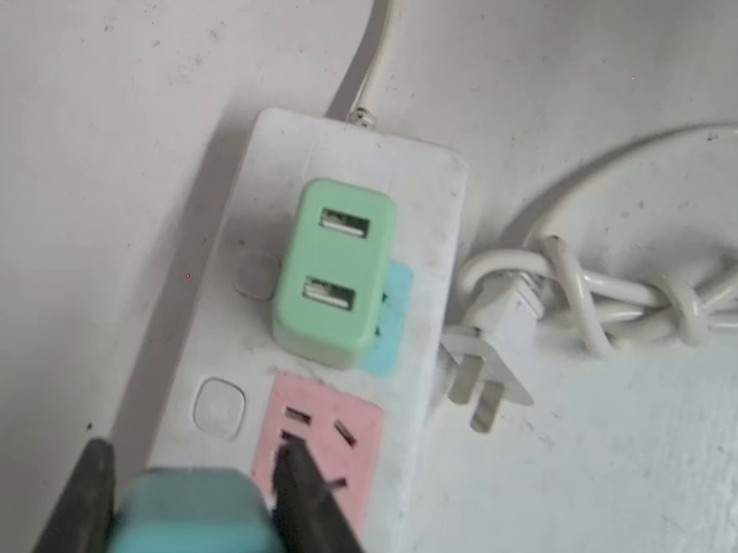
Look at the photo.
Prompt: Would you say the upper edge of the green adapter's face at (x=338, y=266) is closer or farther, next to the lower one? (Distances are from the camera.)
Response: Farther.

